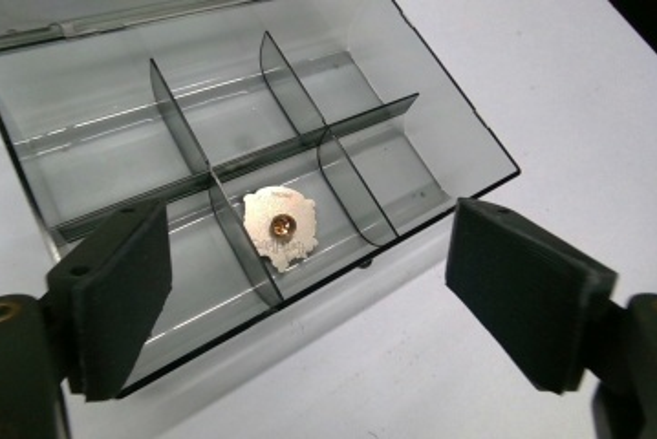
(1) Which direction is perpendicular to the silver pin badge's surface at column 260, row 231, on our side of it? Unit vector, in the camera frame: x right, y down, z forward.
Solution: (0.35, -0.33, -0.88)
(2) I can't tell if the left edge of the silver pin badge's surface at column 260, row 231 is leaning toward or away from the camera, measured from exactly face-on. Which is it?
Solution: toward the camera
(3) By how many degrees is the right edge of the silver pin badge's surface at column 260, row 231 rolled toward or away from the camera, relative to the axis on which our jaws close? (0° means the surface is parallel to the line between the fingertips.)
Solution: away from the camera by 14°
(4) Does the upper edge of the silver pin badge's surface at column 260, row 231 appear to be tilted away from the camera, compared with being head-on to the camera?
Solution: yep
